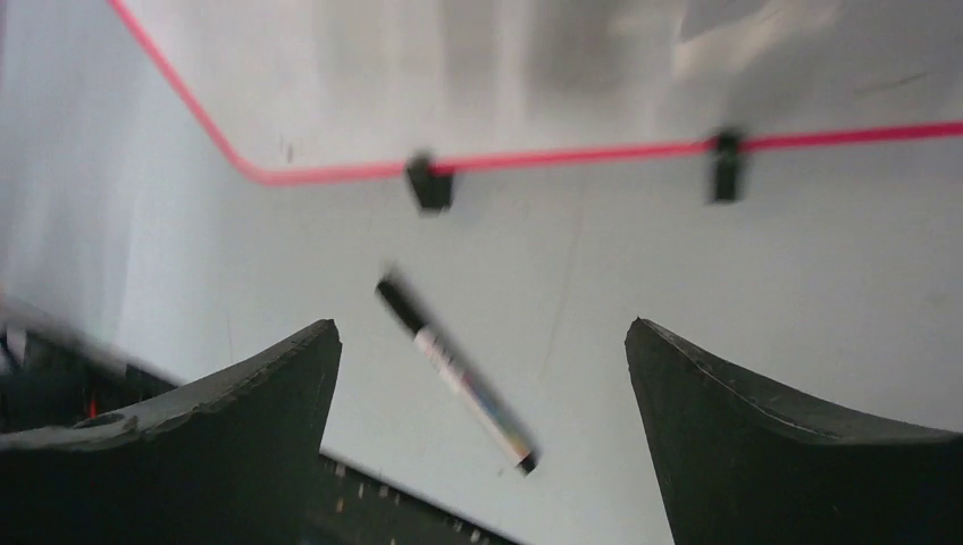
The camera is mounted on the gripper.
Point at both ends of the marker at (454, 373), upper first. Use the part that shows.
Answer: (378, 282) and (534, 468)
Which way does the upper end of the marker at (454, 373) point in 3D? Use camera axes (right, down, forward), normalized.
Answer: (-0.65, -0.70, 0.30)
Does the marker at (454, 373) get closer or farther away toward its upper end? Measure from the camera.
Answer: Farther away.
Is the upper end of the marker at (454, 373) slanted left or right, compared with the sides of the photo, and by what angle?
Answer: 40 deg left.
